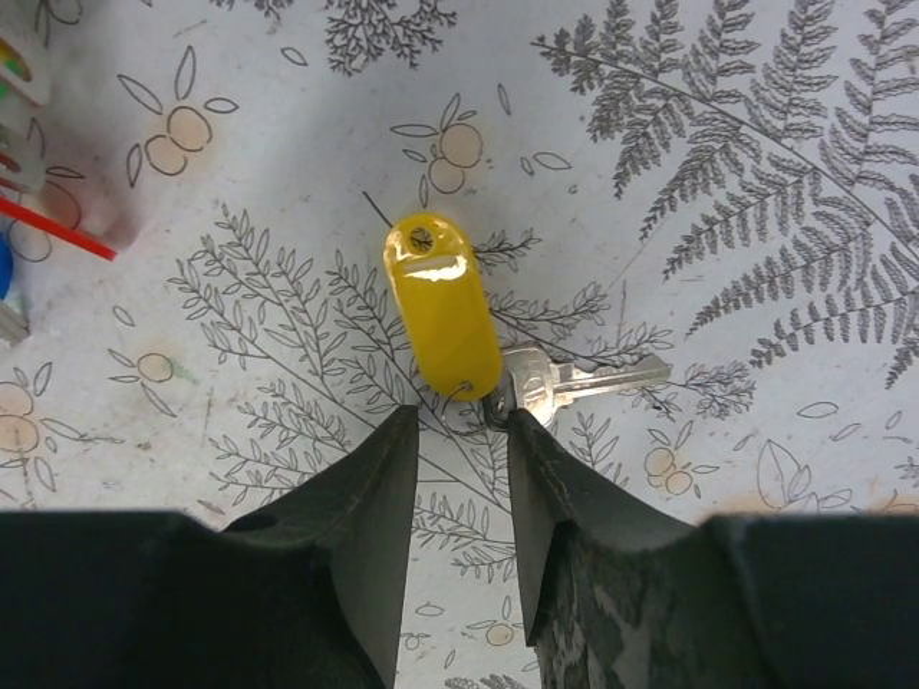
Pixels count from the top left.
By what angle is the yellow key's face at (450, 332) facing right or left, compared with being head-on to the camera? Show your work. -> Normal (right, down, forward): (0.03, 0.40, -0.92)
Result: right by 1°
